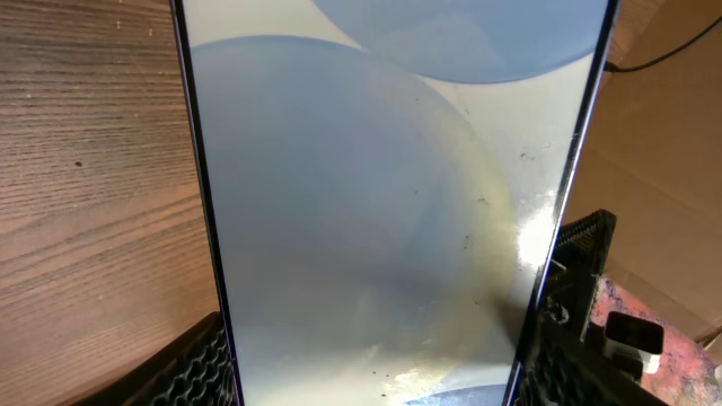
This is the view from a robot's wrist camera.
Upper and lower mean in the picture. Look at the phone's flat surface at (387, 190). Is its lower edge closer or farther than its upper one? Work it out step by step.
Normal (right, down, forward): [0.01, 0.39, -0.92]
Result: Farther.
